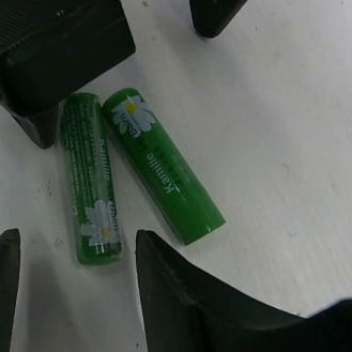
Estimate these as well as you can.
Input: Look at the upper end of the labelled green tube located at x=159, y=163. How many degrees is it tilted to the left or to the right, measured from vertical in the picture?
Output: 32 deg left
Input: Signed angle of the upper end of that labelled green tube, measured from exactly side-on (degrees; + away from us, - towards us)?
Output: 9
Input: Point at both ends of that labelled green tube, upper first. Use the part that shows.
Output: x=116, y=93 and x=203, y=235
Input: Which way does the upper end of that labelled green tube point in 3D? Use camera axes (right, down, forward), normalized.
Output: (-0.52, -0.85, 0.11)
